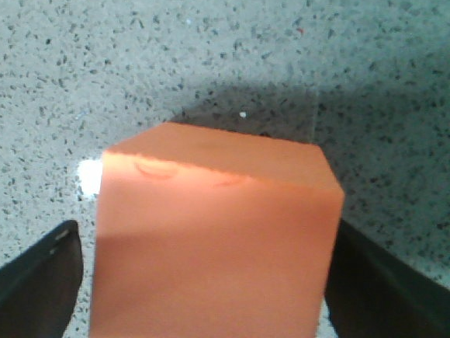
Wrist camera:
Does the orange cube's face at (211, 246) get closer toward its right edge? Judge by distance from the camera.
yes

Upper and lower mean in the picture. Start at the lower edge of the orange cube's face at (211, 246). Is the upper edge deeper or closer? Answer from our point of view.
closer

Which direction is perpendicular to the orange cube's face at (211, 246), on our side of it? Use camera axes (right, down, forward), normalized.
[-0.12, 0.21, -0.97]

